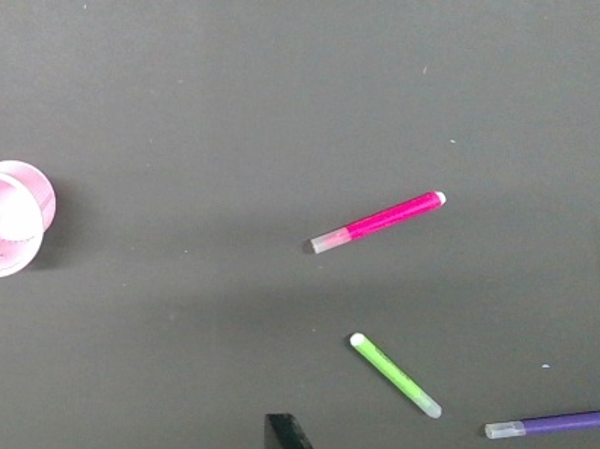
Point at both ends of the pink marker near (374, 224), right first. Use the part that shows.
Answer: (445, 195) and (308, 249)
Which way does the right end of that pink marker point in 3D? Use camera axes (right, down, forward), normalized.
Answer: (0.91, -0.38, 0.16)
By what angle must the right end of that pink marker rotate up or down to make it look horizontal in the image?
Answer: Turn it 22° down
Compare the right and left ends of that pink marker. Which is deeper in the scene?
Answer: Right
